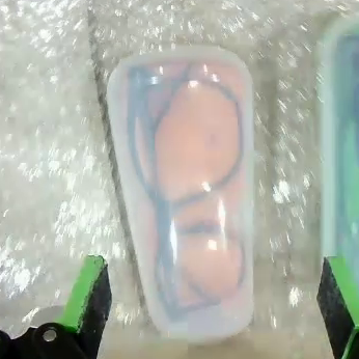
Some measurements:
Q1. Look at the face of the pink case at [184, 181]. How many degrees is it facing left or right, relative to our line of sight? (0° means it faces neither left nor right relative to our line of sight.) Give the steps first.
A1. Normal (right, down, forward): x=-0.11, y=0.41, z=-0.91
Result: left by 6 deg

